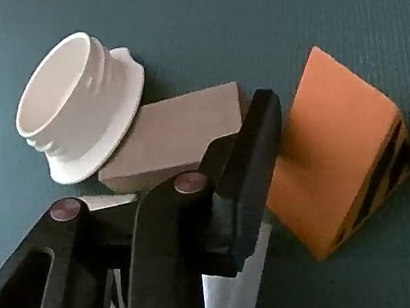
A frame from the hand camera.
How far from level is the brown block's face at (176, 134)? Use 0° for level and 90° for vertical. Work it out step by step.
Normal (right, down, forward): [-0.46, -0.33, -0.82]
Up: [-0.46, -0.35, -0.82]
Result: 1 degree.
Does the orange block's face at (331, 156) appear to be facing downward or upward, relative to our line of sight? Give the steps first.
Normal (right, down, forward): [-0.80, 0.18, -0.57]
Result: Down.
